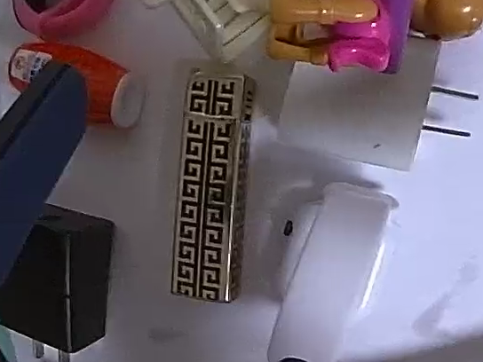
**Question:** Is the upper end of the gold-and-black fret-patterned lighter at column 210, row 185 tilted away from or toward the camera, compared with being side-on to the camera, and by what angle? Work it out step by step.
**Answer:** Ends: upper column 219, row 68; lower column 203, row 302
Axis, lower to upper (right, down, forward): [0.08, -0.99, -0.10]
Result: 7° toward the camera

